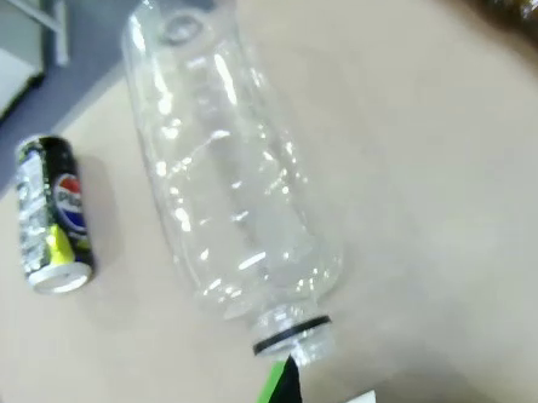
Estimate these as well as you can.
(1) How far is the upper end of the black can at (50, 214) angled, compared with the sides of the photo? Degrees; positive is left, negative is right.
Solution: 5
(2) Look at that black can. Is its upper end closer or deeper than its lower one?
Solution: Deeper.
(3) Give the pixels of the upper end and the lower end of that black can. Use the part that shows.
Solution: (46, 134) and (61, 293)
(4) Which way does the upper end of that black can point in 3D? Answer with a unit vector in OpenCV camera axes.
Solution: x=-0.28, y=-0.89, z=0.36
